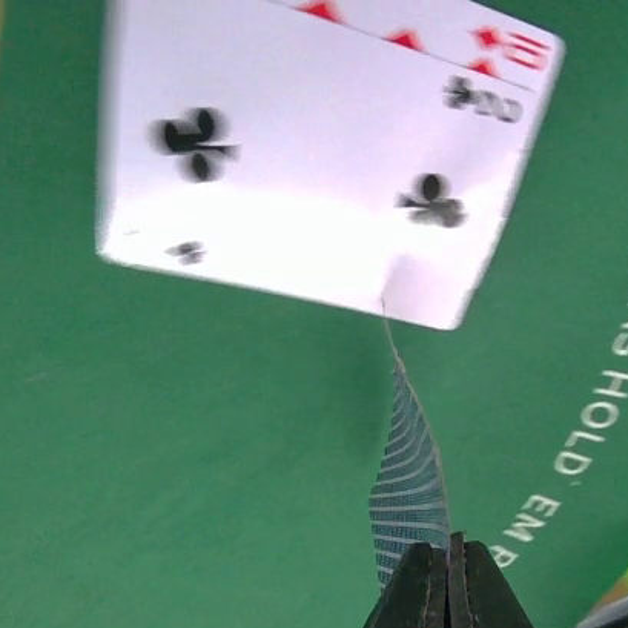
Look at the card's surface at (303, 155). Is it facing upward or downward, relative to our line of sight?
downward

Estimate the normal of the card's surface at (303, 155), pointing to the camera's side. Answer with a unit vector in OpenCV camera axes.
x=-0.01, y=0.40, z=-0.92

